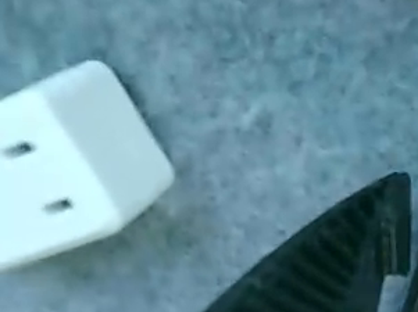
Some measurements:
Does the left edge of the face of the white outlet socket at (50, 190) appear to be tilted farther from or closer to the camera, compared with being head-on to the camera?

farther from the camera

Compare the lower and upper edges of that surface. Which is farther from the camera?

the lower edge

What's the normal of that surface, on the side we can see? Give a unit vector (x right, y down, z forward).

[-0.41, 0.42, -0.81]

